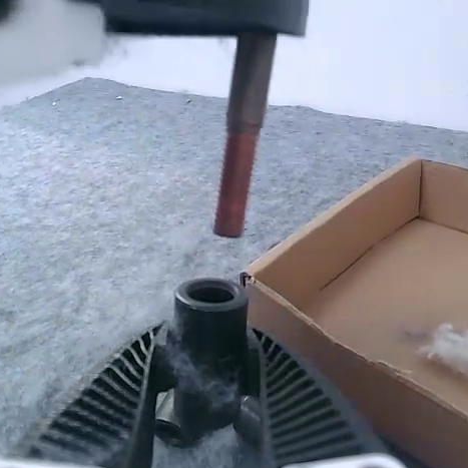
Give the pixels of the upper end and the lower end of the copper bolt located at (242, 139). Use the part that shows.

(257, 32) and (228, 237)

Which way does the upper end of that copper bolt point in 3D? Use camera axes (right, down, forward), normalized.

[0.14, -0.95, -0.28]

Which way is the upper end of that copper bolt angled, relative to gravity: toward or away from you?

away

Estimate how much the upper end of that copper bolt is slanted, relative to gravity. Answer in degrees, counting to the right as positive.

15

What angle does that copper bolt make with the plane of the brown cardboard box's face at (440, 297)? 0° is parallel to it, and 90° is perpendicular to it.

66°

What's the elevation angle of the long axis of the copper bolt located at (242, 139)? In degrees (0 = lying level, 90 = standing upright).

67°

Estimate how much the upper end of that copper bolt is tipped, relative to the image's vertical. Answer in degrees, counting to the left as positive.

-8

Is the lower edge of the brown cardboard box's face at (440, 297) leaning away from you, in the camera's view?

nope

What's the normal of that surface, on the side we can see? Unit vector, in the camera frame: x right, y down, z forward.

[-0.09, -0.81, -0.59]

